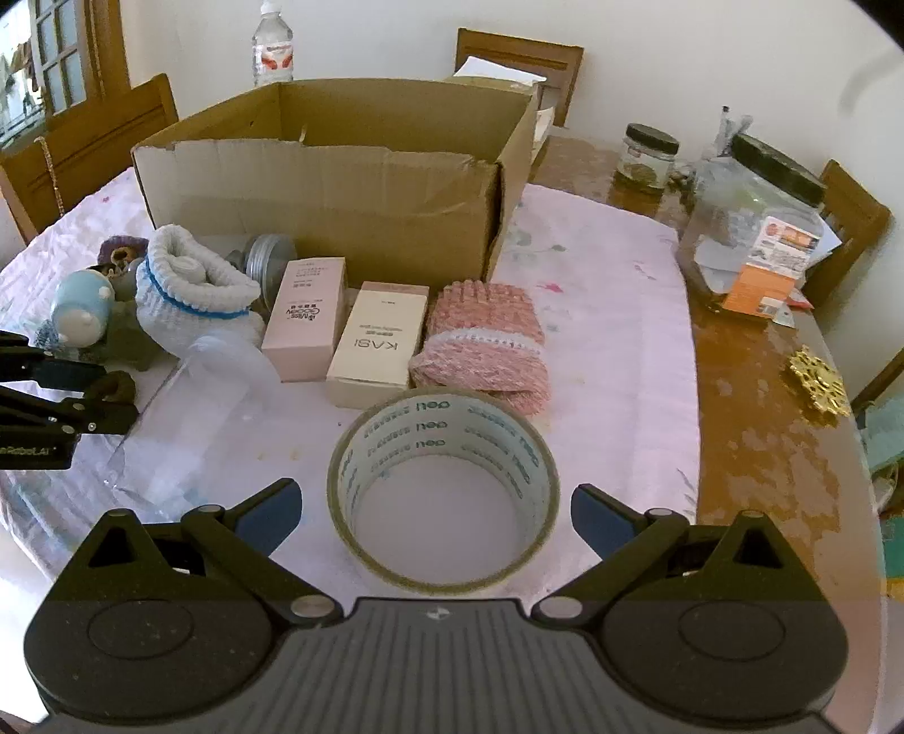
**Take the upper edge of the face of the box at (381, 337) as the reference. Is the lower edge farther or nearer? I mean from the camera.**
Nearer.

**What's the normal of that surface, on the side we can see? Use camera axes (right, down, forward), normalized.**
x=0.06, y=-0.65, z=-0.76

